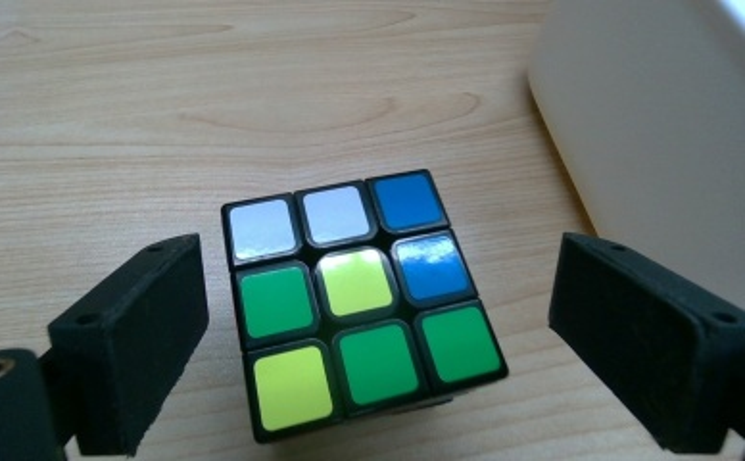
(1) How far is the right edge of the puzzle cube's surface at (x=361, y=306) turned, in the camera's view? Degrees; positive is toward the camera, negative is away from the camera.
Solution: -7
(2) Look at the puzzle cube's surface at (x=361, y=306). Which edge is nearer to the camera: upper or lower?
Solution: lower
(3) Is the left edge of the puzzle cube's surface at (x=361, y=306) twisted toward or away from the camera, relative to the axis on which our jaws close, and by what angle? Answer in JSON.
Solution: {"direction": "toward", "degrees": 3}
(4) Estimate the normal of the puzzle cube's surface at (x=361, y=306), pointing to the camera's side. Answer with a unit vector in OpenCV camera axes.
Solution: [0.13, -0.44, -0.89]
